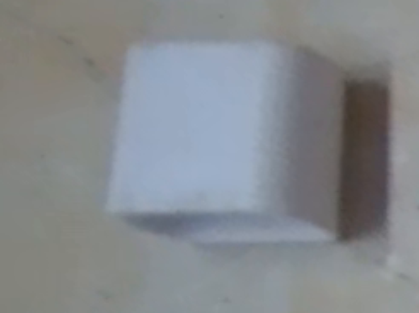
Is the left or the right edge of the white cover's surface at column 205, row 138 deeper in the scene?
left
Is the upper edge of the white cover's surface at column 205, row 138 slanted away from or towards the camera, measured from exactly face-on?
away
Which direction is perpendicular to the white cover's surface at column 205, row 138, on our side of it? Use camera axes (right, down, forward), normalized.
(-0.73, -0.28, -0.62)
